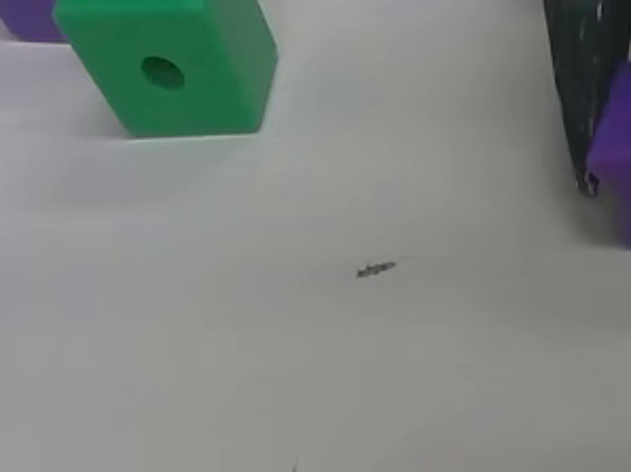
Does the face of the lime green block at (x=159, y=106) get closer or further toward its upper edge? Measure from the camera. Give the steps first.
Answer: Normal (right, down, forward): x=-0.16, y=0.67, z=-0.72
Result: Closer
